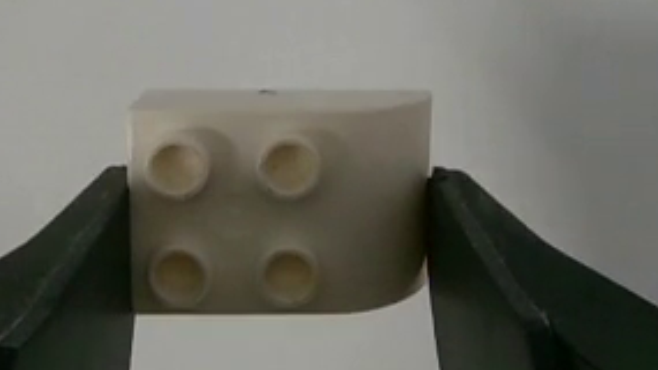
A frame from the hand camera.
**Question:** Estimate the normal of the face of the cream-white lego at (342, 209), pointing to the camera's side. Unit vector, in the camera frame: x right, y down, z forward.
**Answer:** (0.07, 0.17, -0.98)

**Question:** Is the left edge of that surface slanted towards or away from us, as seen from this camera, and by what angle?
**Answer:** Towards by 5 deg.

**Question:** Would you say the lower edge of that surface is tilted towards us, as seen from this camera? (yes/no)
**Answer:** No.

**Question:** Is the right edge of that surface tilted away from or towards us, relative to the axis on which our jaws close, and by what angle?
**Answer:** Away by 2 deg.

